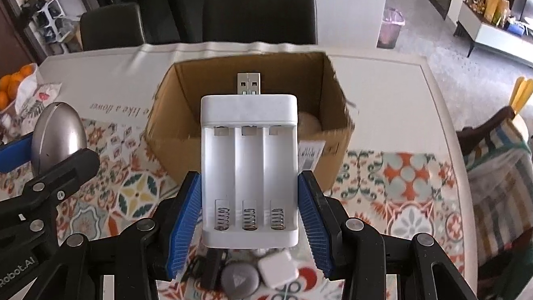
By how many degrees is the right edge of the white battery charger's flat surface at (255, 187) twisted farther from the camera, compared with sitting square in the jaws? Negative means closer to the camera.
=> -1
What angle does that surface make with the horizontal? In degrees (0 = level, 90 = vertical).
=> 25°.
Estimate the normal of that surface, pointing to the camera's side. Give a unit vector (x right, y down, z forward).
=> [0.05, -0.13, -0.99]
